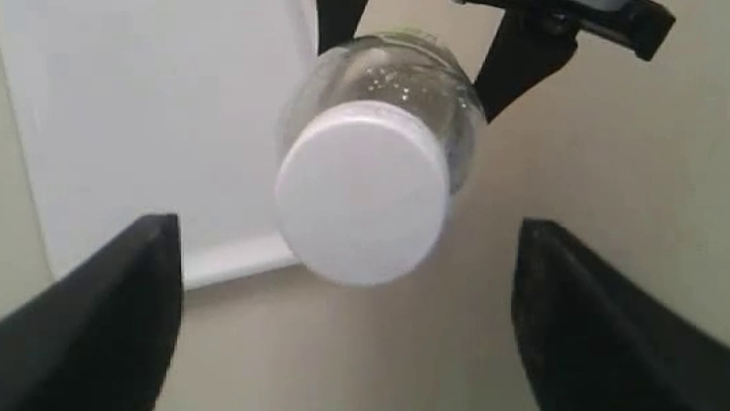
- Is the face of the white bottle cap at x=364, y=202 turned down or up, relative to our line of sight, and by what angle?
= 8 degrees down
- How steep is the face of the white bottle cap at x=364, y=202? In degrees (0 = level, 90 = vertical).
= 2 degrees
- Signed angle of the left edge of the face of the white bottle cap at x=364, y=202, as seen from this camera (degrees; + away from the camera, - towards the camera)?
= 7
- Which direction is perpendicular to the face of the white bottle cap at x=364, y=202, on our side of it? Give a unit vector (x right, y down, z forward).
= (-0.11, 0.14, -0.98)
